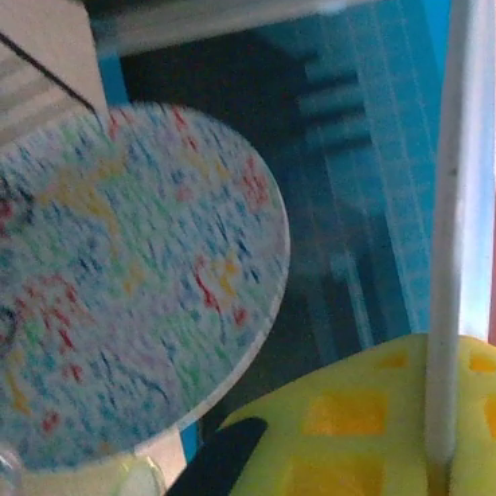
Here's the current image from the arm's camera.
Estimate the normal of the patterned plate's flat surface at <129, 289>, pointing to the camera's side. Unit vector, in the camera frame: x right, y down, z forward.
x=-0.27, y=-0.34, z=-0.90
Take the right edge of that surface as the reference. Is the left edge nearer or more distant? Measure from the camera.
more distant
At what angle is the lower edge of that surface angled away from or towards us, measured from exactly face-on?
towards by 18 degrees
